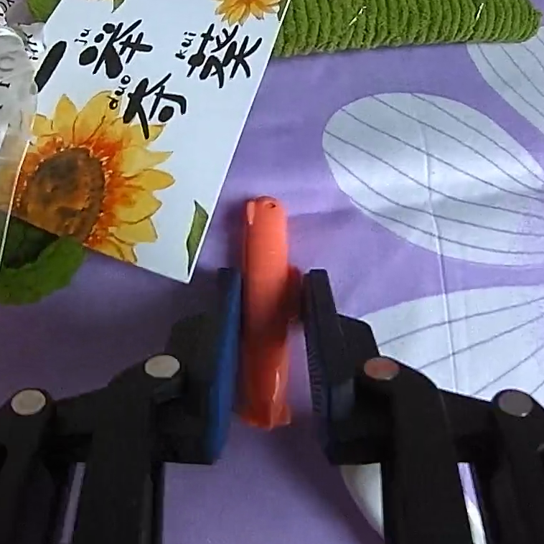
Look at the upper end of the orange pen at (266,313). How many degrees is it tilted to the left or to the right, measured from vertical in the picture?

Right by 1 deg

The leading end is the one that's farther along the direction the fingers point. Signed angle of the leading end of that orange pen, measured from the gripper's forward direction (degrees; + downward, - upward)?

-50

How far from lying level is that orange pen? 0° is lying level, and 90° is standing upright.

2 deg

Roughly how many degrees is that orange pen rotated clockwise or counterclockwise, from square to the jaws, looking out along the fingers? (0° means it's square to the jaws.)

CW by 1 deg

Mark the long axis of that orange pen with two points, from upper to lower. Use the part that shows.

(268,196) and (264,429)

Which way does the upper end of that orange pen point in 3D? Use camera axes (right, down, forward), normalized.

[0.01, -0.98, 0.21]

